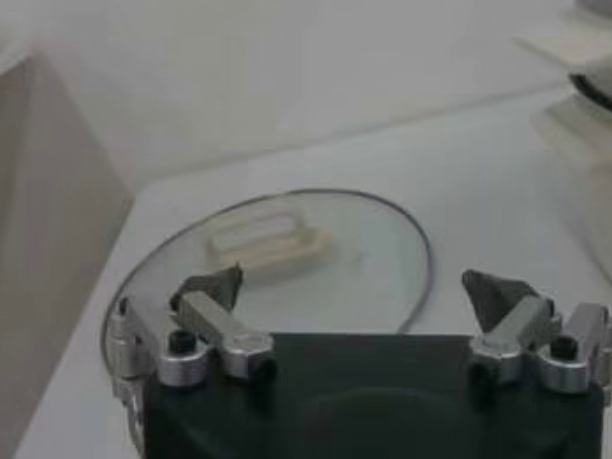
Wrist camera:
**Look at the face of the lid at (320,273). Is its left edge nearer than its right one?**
No.

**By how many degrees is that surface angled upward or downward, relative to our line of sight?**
52 degrees up.

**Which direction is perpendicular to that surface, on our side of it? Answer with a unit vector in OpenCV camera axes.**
(-0.22, -0.81, -0.54)

